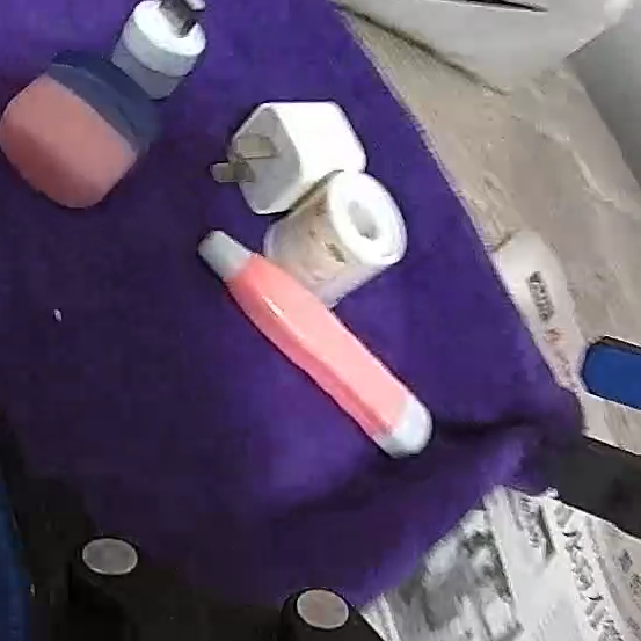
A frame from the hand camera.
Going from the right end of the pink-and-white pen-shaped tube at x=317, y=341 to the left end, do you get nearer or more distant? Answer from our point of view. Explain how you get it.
Ends: left x=205, y=237; right x=421, y=449
Axis, right to left (right, down, forward): x=-0.71, y=-0.64, z=-0.31
Result: nearer
